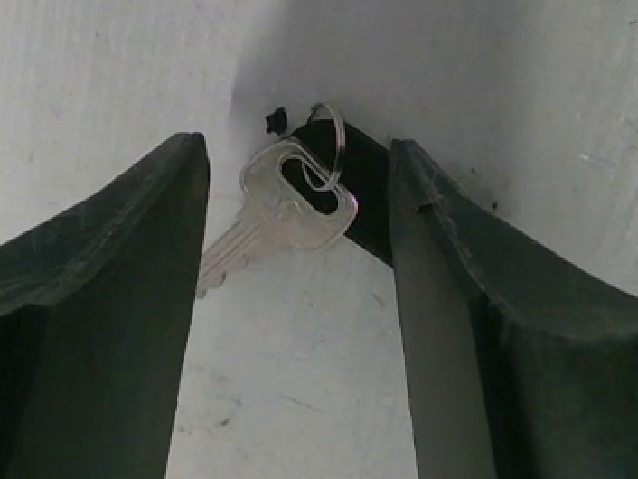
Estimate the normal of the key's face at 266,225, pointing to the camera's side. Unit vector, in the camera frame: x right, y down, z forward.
(-0.27, 0.48, -0.83)
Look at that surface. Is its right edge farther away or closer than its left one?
closer
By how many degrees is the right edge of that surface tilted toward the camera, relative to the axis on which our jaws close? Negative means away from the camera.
15
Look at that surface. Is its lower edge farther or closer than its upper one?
farther
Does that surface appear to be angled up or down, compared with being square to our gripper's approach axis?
up
